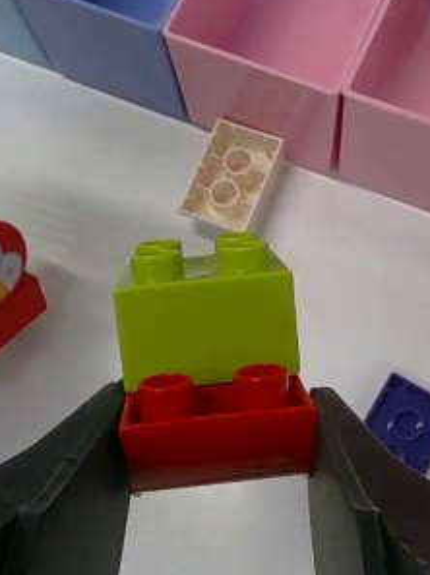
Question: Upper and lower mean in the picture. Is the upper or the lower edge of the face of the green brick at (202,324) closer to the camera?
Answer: Upper

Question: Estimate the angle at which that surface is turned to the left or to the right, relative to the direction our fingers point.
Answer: 6 degrees right

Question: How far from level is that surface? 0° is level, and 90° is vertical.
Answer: 24 degrees

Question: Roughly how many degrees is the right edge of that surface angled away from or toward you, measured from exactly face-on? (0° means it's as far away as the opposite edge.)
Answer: 1 degree away

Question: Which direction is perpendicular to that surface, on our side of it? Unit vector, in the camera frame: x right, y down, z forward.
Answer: [0.03, 0.10, -0.99]

